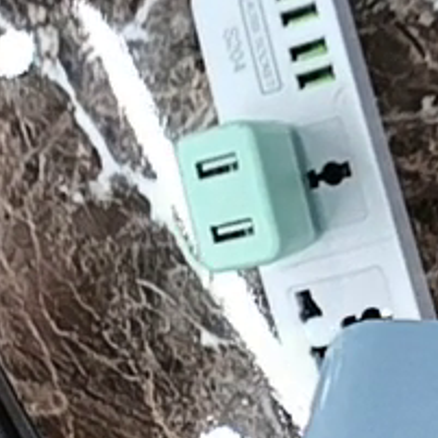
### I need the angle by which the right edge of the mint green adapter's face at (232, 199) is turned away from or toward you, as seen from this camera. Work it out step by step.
Normal (right, down, forward): x=-0.38, y=0.10, z=-0.92
Result: 21° toward.

